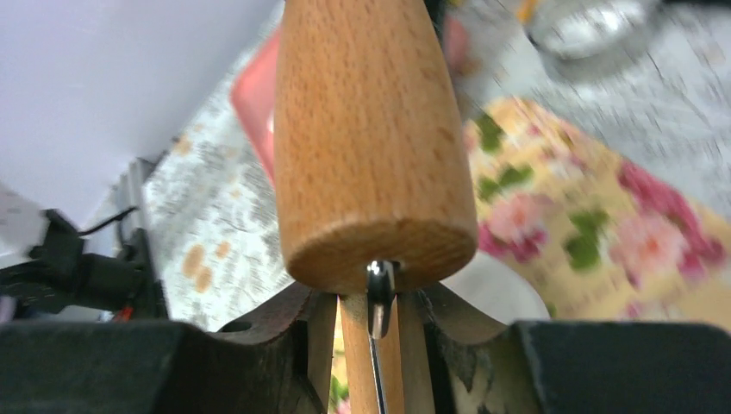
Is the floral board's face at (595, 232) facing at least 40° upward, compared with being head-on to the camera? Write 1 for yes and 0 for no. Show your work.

Normal (right, down, forward): [-0.56, -0.40, -0.73]
Result: 0

